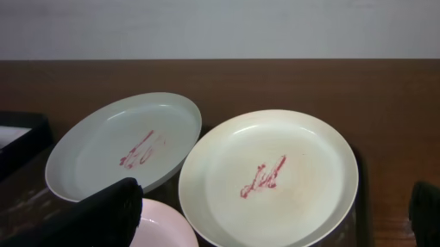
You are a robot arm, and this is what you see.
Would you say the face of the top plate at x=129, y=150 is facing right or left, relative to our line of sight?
left
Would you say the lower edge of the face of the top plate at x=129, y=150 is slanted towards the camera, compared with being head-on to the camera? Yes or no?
yes
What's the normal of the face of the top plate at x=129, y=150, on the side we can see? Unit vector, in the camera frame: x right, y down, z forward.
x=-0.21, y=-0.72, z=-0.66
